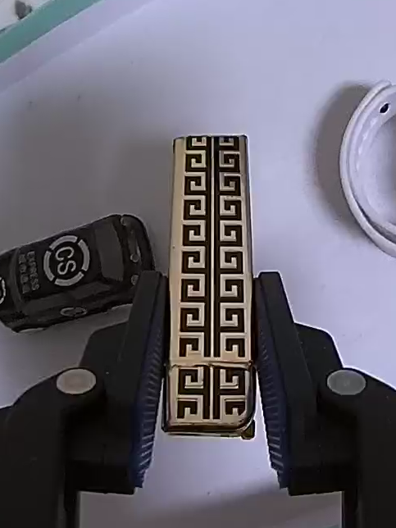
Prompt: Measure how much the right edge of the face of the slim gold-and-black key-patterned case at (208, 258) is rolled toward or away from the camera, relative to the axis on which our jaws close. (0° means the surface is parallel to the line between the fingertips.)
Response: Toward the camera by 2 degrees.

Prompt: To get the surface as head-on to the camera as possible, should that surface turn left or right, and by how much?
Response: Turn it right by 2 degrees.

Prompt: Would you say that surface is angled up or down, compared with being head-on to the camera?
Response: Up.

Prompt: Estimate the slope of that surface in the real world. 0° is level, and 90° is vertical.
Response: 21 degrees.

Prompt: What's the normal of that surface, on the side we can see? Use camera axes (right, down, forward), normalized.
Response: [-0.05, -0.36, -0.93]

